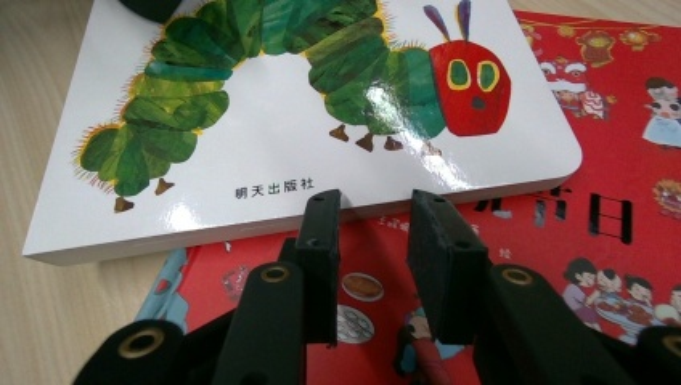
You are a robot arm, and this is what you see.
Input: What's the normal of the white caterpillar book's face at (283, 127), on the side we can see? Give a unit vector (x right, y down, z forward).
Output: x=-0.08, y=-0.43, z=-0.90
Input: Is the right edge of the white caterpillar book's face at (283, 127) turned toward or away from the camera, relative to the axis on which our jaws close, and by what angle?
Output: Toward by 5 degrees
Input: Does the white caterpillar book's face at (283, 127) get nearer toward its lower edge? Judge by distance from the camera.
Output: Yes
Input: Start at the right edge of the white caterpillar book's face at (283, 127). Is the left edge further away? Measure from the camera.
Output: Yes
